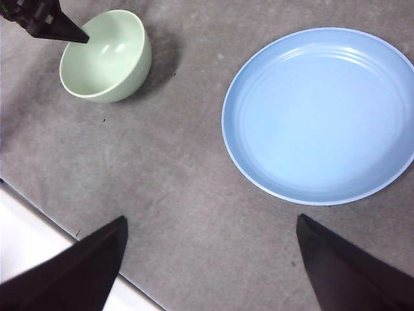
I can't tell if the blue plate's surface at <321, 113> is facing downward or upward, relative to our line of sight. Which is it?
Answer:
up
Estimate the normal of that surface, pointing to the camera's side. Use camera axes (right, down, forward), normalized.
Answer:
x=-0.32, y=-0.33, z=-0.89
